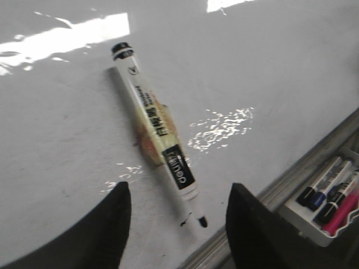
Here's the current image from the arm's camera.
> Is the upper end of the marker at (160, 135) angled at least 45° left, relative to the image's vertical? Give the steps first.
Ends: upper (115, 45); lower (205, 227)
Result: no
